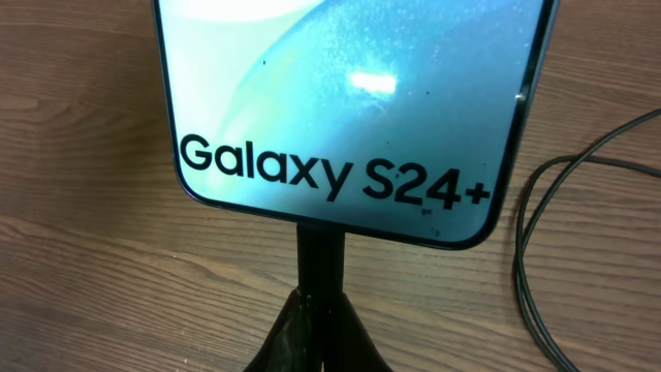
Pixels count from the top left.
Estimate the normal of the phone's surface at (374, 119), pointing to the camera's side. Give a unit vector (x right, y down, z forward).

x=-0.20, y=0.35, z=-0.91

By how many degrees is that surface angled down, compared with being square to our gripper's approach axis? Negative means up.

-3

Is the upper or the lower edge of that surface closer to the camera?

The upper edge.

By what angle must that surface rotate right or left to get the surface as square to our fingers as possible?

Turn it 12 deg right.

